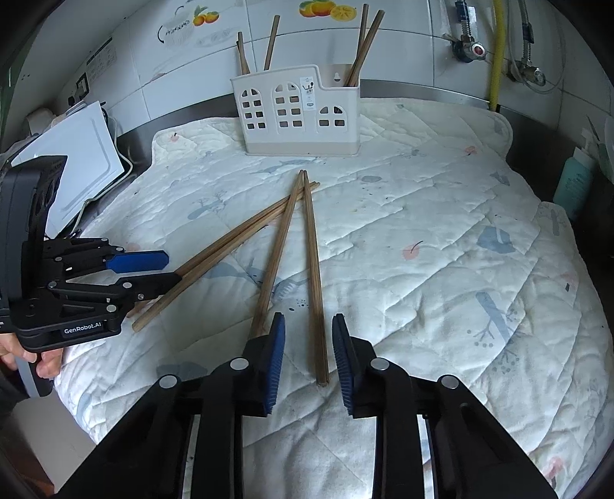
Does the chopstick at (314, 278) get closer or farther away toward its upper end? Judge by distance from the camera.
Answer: farther away
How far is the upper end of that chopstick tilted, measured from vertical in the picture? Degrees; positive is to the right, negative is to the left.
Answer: -4
